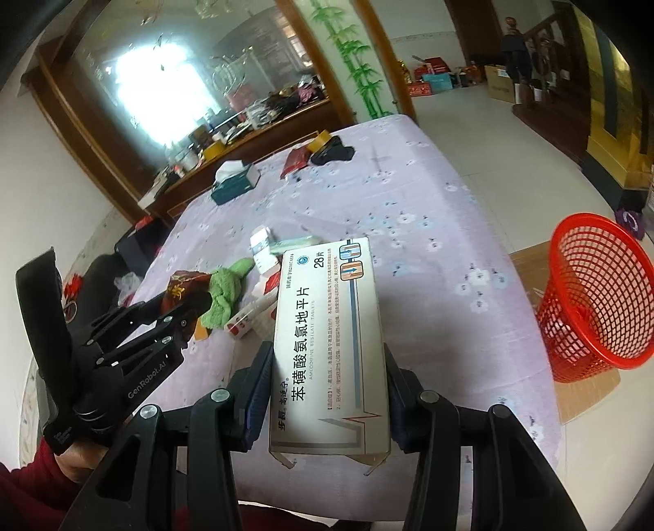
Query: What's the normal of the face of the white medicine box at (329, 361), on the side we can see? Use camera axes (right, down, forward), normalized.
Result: x=-0.22, y=-0.62, z=-0.75
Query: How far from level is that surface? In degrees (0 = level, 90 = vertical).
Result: 12 deg
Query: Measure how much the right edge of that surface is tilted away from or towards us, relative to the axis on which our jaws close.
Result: 14 deg towards us
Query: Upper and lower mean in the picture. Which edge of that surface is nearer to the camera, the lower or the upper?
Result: The lower edge
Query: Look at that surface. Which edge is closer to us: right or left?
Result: The right edge
